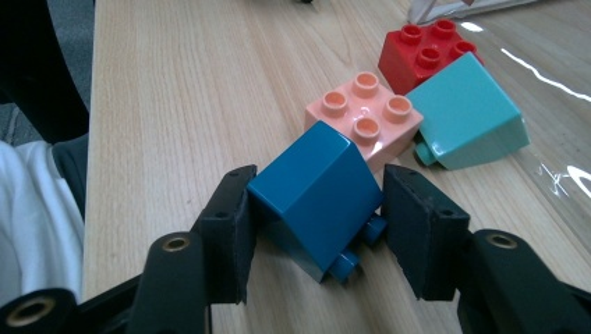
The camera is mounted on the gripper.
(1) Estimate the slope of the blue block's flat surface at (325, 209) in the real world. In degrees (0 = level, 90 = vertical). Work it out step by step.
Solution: Normal (right, down, forward): (0.50, 0.09, -0.86)
Up: (-0.01, -0.52, -0.85)
Result: 47°
